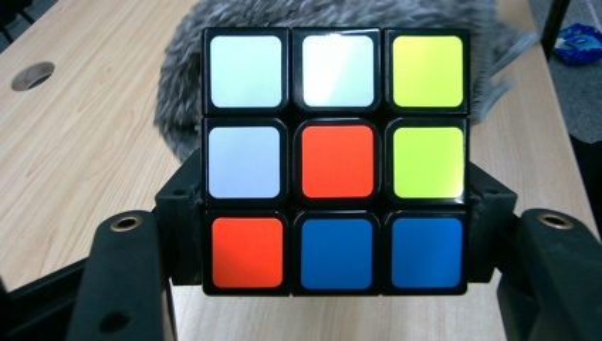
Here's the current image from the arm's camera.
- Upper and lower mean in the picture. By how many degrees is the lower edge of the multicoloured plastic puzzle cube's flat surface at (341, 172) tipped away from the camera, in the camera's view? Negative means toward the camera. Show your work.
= Normal (right, down, forward): x=0.00, y=0.06, z=-1.00
Result: 4
